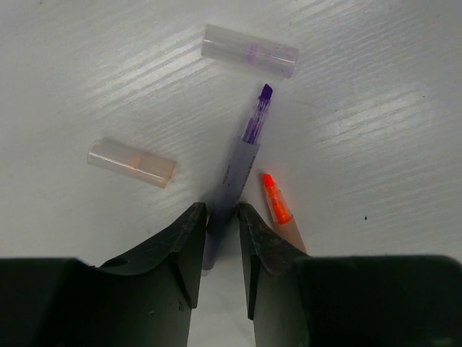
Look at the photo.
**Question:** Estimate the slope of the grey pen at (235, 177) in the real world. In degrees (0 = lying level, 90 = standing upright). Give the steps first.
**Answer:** Ends: upper (269, 85); lower (201, 269)
Axis, lower to upper (right, down, forward): (0.33, -0.89, -0.31)
Up: (-0.05, 0.37, -0.93)
Result: 4 degrees

